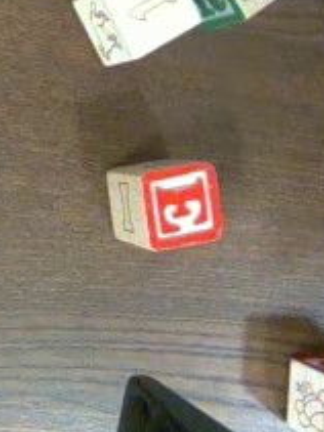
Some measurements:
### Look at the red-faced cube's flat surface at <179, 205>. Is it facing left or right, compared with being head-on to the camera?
Right.

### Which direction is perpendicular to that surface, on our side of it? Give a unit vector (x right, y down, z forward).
x=0.45, y=0.12, z=-0.88

